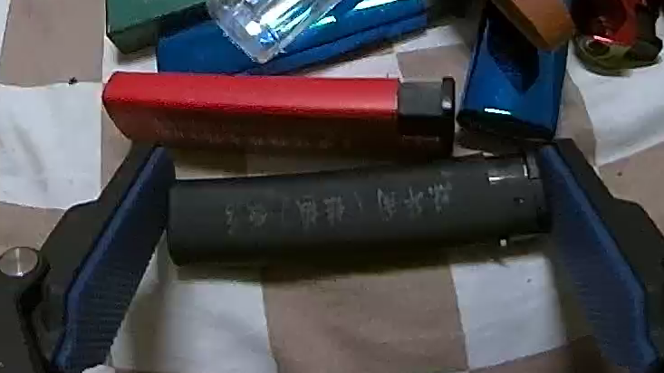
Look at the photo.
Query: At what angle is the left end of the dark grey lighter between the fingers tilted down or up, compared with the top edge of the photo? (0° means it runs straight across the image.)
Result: 6 degrees down
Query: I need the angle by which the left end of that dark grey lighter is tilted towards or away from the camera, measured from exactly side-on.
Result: 4 degrees away
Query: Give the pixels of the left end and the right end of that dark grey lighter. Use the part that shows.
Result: (166, 228) and (546, 188)
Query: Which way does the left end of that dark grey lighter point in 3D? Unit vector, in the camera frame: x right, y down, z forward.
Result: (-0.99, 0.10, 0.09)
